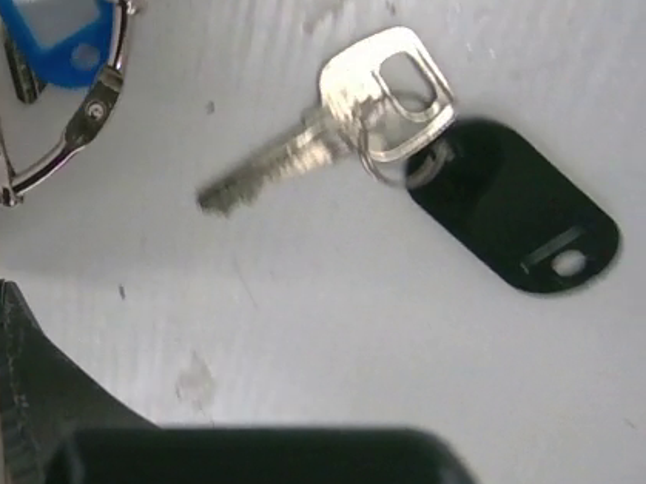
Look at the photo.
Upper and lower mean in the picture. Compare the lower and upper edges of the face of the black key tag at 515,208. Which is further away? lower
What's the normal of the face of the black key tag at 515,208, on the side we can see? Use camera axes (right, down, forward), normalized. x=0.21, y=0.46, z=-0.86
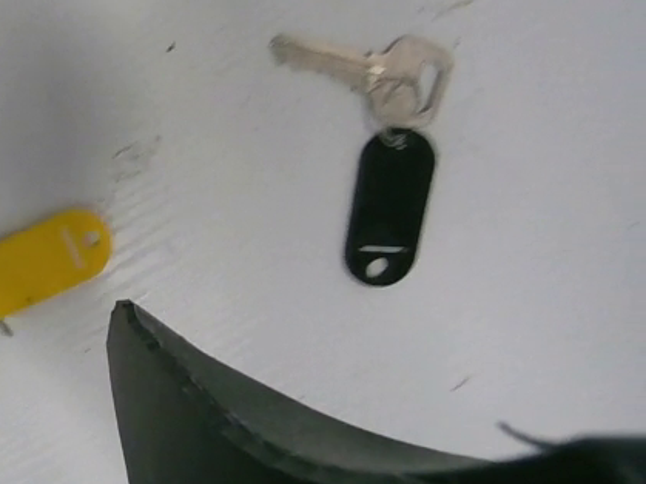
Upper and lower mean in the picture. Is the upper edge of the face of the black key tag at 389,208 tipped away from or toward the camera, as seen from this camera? toward
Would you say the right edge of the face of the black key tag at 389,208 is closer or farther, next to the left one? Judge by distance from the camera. farther
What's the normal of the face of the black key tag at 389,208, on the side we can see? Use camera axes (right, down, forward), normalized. x=0.39, y=0.25, z=-0.88
